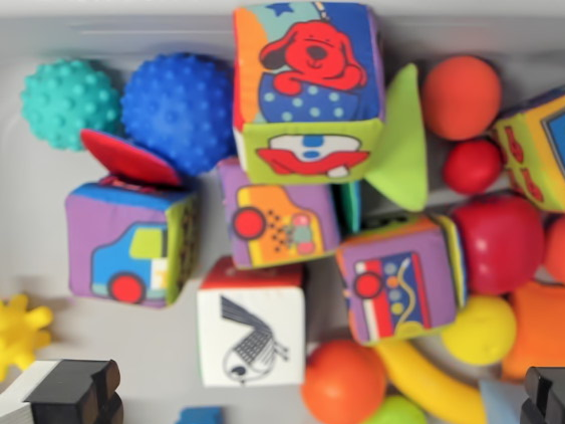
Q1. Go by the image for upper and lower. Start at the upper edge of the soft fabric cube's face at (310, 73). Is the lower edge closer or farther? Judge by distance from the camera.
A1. Closer

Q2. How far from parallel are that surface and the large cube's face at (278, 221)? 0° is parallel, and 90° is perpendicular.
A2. 29 degrees

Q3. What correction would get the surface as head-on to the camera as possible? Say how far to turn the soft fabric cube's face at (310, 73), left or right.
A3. Turn it 5 degrees left

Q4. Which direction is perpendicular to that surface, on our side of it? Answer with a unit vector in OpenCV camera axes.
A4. (0.02, -0.29, -0.96)

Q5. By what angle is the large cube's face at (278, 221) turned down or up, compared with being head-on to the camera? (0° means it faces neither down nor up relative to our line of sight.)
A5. 13 degrees down

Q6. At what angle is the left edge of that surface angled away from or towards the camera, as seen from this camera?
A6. 3 degrees away

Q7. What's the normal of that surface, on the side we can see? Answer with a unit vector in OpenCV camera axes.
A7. (-0.04, 0.20, -0.98)

